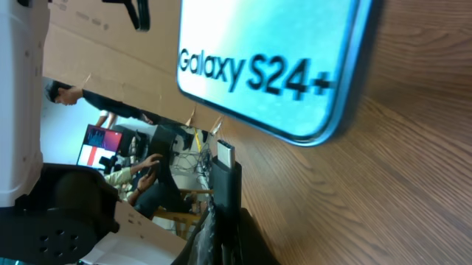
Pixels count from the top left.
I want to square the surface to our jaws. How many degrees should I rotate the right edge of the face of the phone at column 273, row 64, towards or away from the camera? Turn it 52 deg away from the camera
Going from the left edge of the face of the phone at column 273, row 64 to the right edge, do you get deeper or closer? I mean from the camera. Closer
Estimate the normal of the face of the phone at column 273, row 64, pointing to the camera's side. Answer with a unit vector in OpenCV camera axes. (-0.79, 0.05, -0.62)
